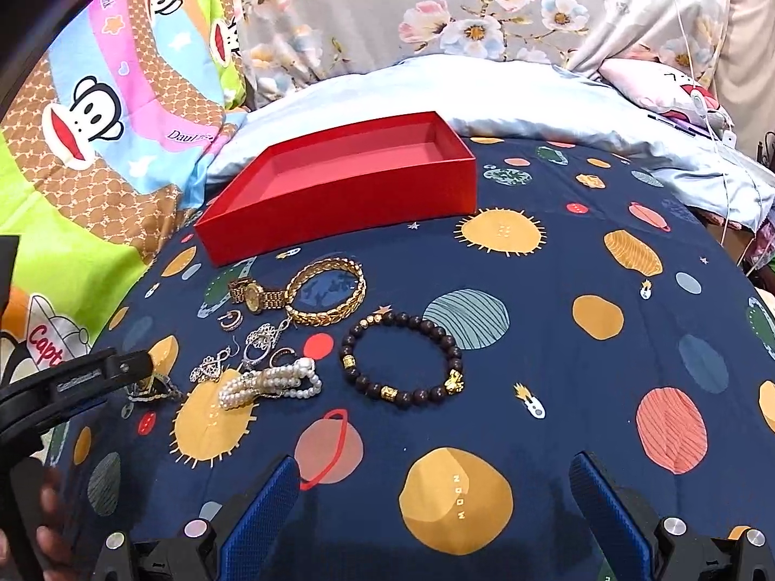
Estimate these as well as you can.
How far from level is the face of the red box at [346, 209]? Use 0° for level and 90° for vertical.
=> 89 deg
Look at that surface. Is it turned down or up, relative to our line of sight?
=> down
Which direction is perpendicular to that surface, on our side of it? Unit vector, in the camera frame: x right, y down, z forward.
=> x=0.04, y=0.66, z=-0.75
